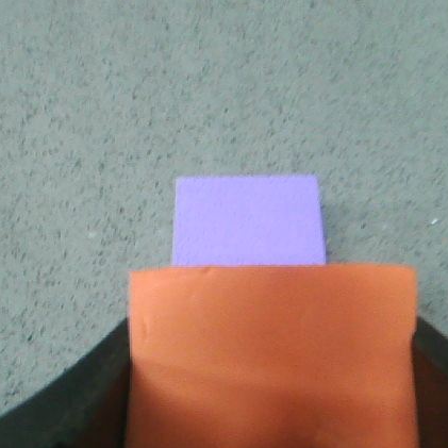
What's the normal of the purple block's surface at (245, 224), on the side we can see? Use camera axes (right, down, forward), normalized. [-0.08, -0.50, -0.86]
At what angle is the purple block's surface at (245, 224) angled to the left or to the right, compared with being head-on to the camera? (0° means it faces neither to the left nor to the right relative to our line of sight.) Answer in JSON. {"direction": "left", "degrees": 3}
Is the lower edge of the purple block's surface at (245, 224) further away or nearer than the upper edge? nearer
